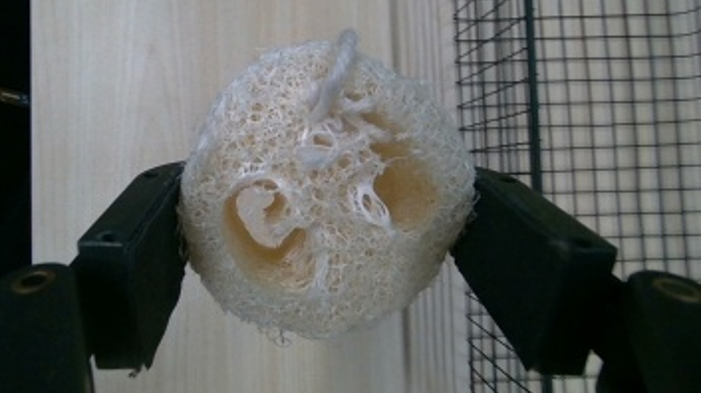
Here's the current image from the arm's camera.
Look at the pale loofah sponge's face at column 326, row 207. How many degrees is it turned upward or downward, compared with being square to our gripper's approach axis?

up by 10°

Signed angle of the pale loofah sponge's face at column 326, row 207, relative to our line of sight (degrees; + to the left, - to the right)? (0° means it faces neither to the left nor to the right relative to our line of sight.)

-7

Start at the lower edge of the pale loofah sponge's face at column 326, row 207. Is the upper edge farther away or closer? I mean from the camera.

closer

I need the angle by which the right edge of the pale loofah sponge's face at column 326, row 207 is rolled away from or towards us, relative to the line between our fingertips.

away by 1°

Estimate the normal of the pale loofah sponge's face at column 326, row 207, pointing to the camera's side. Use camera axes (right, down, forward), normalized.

(0.17, 0.23, -0.96)

